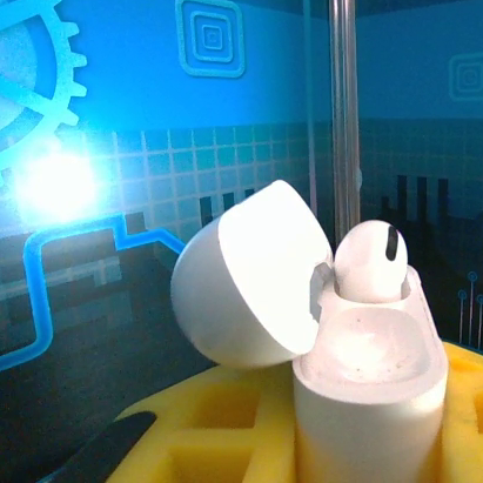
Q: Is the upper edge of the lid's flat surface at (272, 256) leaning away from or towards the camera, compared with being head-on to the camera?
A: away from the camera
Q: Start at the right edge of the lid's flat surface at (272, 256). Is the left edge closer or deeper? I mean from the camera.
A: closer
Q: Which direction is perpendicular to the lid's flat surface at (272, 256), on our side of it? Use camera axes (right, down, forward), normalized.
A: x=0.71, y=-0.54, z=-0.45
